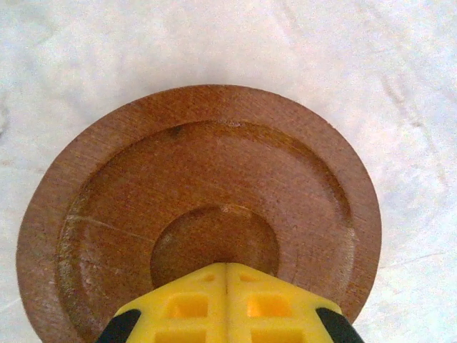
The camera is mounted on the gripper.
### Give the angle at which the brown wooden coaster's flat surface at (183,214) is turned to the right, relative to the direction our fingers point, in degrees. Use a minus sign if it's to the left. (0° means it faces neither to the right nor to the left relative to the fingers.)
6

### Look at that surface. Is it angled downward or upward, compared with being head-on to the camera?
downward

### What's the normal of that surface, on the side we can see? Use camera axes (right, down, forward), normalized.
[0.12, 0.23, -0.96]

